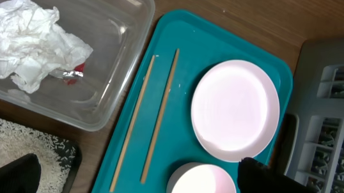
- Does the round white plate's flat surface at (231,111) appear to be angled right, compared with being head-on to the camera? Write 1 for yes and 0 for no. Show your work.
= Normal (right, down, forward): [0.36, 0.02, -0.93]
Result: 1
